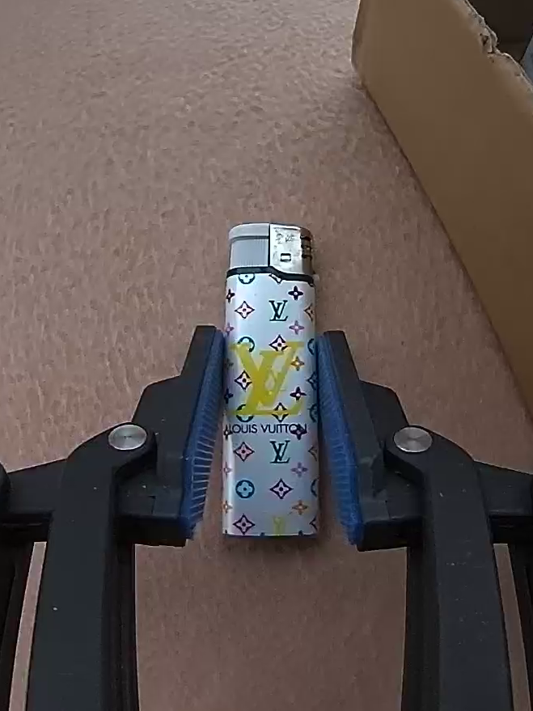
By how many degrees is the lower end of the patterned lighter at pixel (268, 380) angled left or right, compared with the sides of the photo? 0 deg
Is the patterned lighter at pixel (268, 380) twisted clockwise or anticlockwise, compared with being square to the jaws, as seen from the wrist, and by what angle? 0 deg
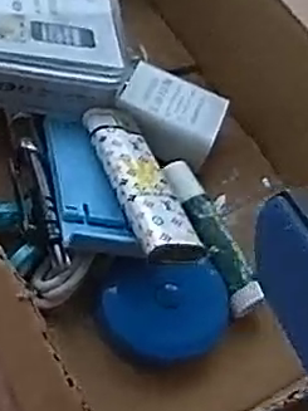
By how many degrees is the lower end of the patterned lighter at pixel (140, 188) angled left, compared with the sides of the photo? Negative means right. -29
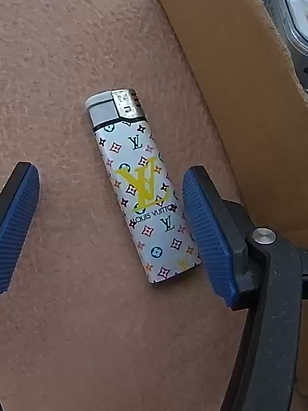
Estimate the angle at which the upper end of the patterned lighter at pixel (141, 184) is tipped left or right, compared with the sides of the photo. left by 20 deg
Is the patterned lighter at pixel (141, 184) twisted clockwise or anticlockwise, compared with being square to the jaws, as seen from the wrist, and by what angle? anticlockwise by 24 deg
